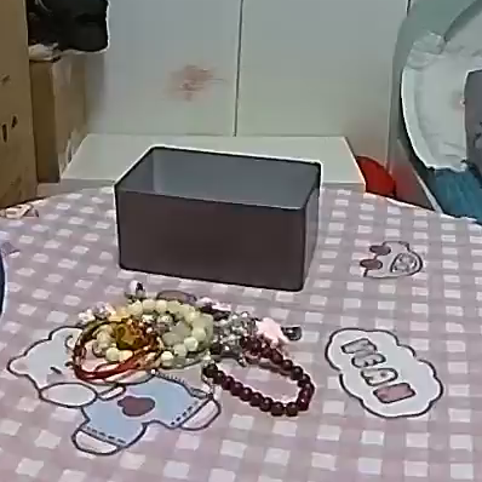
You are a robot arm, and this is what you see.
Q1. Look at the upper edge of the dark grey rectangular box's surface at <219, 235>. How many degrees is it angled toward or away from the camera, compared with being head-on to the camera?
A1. 26° toward the camera.

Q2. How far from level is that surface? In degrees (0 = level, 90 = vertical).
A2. 89°.

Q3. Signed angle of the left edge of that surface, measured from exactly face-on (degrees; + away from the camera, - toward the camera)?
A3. 15

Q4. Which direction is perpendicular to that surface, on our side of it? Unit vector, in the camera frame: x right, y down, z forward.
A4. (-0.21, 0.43, -0.88)

